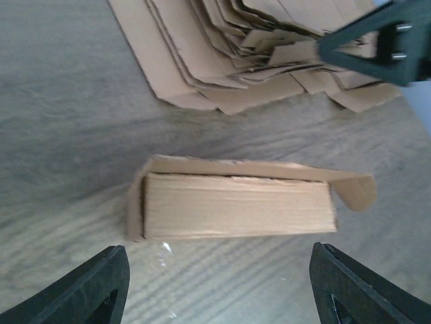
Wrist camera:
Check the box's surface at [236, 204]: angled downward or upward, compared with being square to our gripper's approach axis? upward
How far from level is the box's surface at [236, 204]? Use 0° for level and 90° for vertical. 8°
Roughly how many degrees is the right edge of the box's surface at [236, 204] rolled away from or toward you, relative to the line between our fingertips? 23° away from me
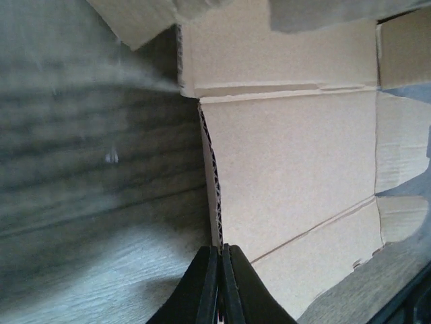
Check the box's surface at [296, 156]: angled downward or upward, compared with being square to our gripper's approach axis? upward
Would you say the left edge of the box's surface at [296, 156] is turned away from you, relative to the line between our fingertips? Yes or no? no
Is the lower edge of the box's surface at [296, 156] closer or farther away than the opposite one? farther away
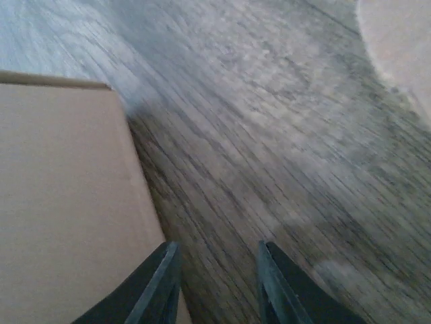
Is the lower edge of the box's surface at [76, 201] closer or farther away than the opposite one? closer
